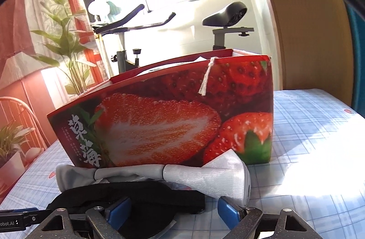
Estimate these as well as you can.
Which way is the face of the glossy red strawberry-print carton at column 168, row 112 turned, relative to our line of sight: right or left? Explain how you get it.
Normal (right, down, forward): [-0.14, 0.43, -0.89]
Result: left
